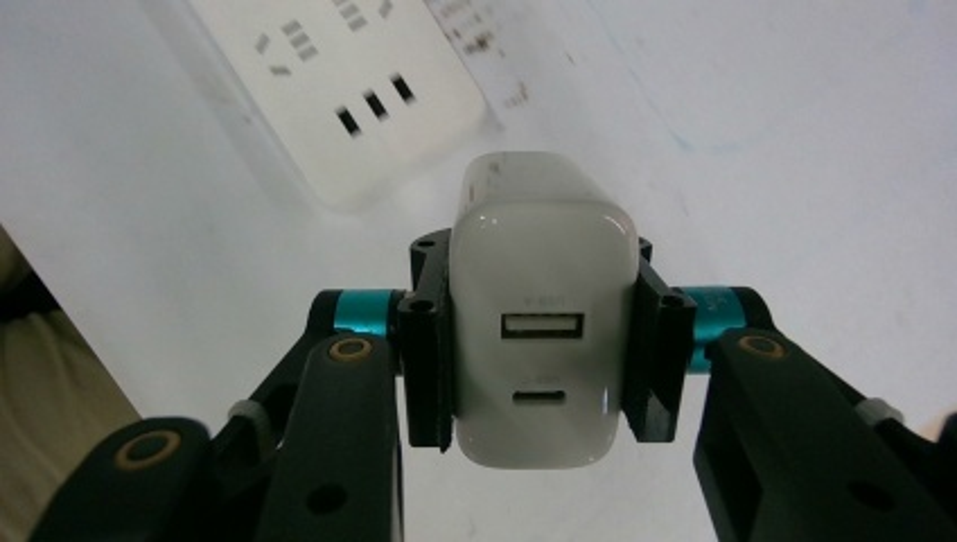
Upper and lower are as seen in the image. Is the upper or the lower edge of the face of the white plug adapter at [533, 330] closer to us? upper
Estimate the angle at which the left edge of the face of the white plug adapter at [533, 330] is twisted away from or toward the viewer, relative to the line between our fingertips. 0 deg
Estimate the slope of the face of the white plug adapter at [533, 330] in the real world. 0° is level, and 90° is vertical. 17 deg
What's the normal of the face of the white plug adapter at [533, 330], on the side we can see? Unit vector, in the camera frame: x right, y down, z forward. x=0.01, y=0.29, z=-0.96
